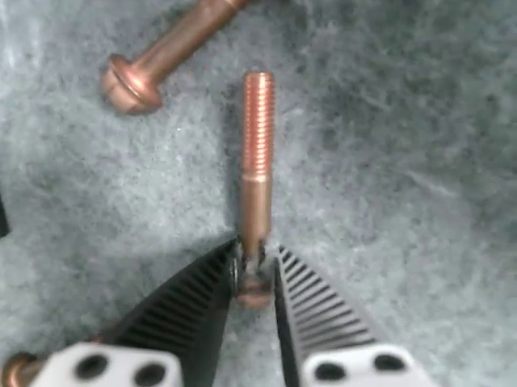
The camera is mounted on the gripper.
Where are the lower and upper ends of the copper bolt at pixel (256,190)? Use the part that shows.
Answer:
(252,308) and (260,72)
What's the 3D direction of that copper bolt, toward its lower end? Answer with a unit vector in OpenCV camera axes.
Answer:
[-0.04, 0.95, 0.32]
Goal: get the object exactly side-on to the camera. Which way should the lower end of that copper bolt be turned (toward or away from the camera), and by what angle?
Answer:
Turn it toward the camera by 20 degrees
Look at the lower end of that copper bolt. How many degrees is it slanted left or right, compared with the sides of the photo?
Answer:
Left by 2 degrees
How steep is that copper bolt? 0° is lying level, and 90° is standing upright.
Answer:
1 degree
